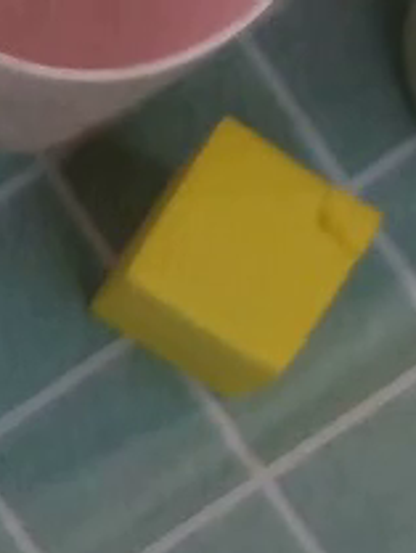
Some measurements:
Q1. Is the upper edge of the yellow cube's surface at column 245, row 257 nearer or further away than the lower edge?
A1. further away

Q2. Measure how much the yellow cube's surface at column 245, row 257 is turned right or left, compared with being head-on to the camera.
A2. right by 14°

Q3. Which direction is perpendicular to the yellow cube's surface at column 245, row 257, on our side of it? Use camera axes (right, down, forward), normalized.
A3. x=0.22, y=-0.20, z=-0.95

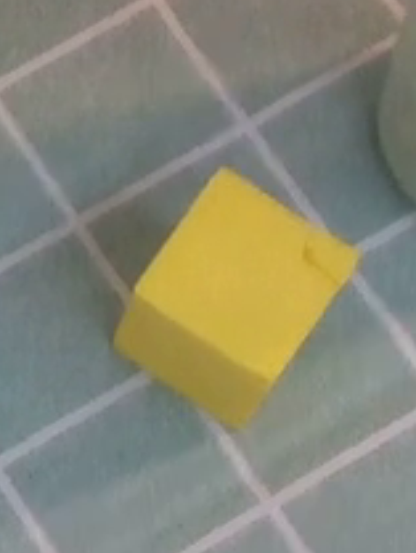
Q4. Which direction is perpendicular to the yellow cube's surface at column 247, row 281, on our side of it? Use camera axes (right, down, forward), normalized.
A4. x=0.15, y=-0.36, z=-0.92

